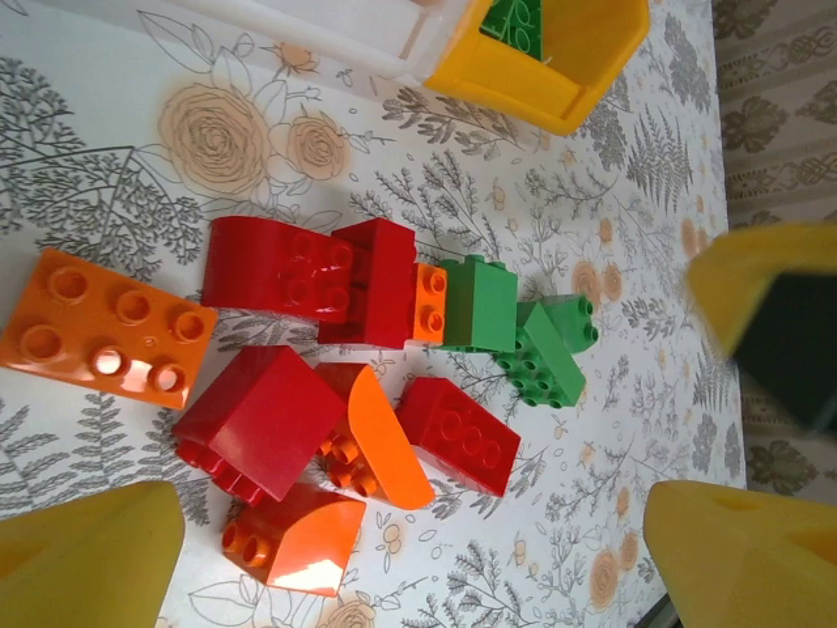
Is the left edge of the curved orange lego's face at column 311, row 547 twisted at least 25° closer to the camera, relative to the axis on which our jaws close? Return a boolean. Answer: true
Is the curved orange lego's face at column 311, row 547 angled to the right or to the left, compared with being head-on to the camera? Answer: right
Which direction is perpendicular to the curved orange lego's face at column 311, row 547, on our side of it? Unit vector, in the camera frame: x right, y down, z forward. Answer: x=0.68, y=-0.05, z=-0.73
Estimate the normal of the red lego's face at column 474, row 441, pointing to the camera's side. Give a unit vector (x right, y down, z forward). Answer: x=0.67, y=-0.07, z=-0.74
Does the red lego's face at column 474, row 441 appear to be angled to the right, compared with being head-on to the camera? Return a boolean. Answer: true
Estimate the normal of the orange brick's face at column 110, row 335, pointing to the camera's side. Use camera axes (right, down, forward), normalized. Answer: x=0.70, y=-0.07, z=-0.71
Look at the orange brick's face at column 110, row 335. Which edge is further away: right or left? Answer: right
